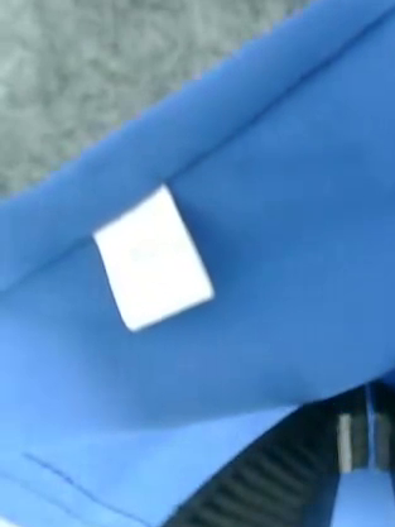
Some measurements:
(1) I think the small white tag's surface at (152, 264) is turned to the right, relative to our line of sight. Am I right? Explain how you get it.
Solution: Normal (right, down, forward): (-0.21, 0.41, -0.89)
Result: No.
